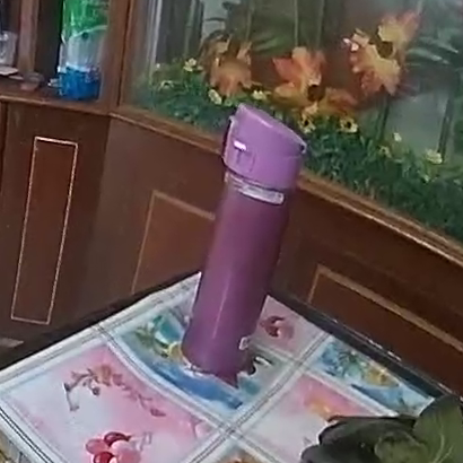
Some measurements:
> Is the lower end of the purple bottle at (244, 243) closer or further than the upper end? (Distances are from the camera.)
further
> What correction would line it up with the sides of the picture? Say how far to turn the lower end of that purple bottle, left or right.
turn it right by 14 degrees
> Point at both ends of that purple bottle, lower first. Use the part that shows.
(206, 372) and (272, 112)
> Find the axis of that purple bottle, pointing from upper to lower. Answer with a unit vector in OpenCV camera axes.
x=-0.25, y=0.90, z=0.35
